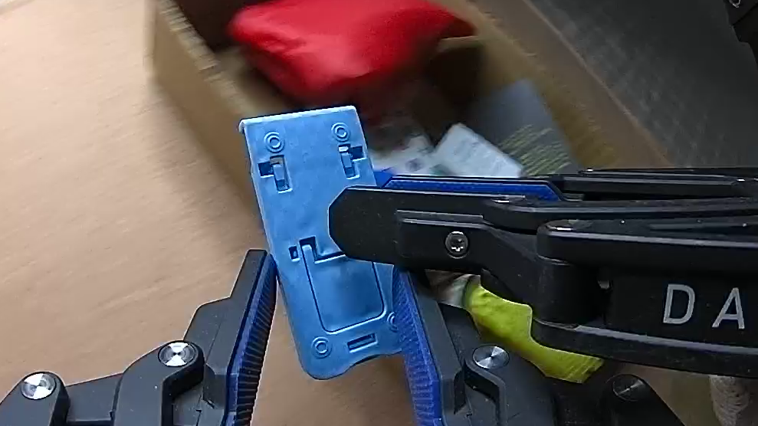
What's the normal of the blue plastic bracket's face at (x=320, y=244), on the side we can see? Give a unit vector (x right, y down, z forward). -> [0.40, -0.17, -0.90]
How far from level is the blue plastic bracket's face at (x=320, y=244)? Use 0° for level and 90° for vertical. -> 14°
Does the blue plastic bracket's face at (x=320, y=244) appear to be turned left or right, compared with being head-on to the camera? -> right
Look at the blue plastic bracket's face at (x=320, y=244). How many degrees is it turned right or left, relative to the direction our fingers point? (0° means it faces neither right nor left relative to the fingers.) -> 21° right
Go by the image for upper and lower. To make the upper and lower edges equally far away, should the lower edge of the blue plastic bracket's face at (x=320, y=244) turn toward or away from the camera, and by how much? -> turn it 7° away from the camera
